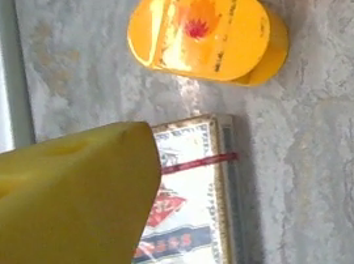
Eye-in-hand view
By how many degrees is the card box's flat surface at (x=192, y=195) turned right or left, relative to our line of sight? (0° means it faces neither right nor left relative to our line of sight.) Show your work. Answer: Normal (right, down, forward): (-0.40, -0.01, -0.92)
Result: 22° left
